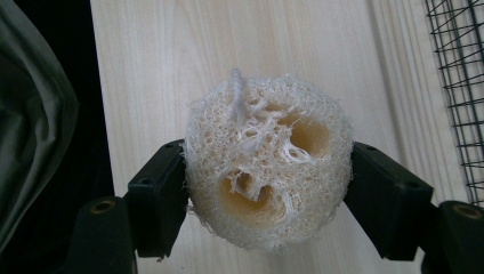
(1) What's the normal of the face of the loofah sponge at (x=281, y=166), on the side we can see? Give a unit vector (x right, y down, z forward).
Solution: [0.07, 0.07, -1.00]
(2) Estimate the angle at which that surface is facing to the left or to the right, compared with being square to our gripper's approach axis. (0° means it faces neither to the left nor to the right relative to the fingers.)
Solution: 3 degrees right
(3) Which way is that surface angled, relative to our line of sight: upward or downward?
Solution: Down
